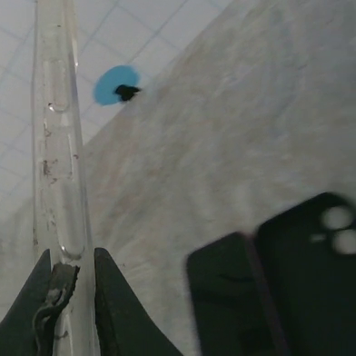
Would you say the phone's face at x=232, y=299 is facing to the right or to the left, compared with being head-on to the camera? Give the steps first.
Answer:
Normal (right, down, forward): (-0.70, -0.34, -0.63)
Result: to the left
